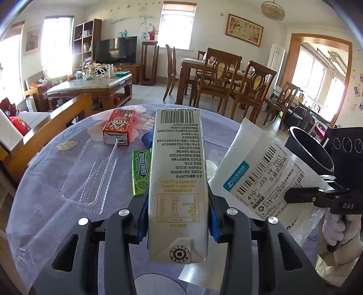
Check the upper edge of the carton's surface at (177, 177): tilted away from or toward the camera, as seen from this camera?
away
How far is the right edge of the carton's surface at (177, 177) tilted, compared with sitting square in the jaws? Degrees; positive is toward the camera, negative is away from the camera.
-1
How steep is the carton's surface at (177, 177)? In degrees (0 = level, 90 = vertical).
26 degrees
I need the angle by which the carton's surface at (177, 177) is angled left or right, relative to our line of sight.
right by 2 degrees
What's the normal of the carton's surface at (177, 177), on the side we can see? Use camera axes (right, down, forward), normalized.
(0.06, -0.43, -0.90)
